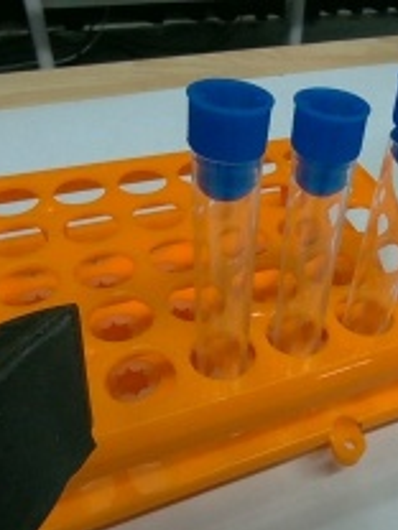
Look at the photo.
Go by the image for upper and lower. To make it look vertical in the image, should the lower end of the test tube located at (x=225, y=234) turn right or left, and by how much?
Turn it right by 2°
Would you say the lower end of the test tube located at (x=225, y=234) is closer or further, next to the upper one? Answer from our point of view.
Further
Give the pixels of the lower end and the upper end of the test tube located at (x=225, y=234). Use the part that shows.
(x=219, y=378) and (x=231, y=81)
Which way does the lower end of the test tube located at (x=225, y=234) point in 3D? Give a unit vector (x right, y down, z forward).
x=0.00, y=0.75, z=0.66
